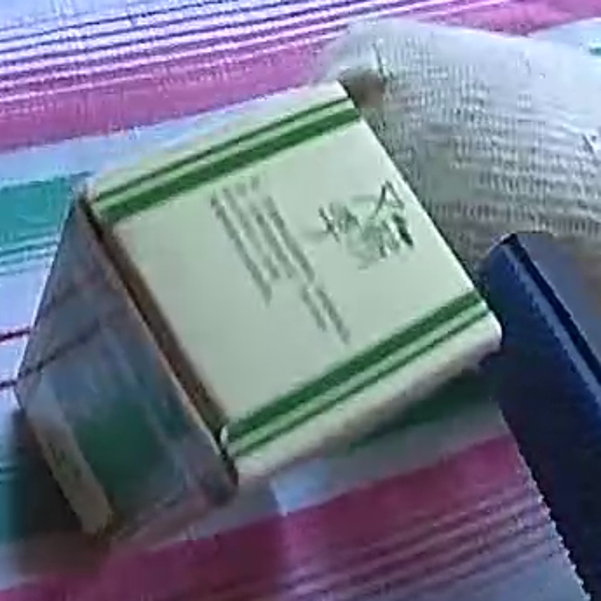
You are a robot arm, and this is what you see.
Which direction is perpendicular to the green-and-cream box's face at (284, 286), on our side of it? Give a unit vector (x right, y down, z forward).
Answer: [0.35, -0.29, -0.89]
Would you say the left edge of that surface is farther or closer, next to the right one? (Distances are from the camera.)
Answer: closer
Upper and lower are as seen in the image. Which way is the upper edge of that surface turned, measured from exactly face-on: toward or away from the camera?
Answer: away from the camera
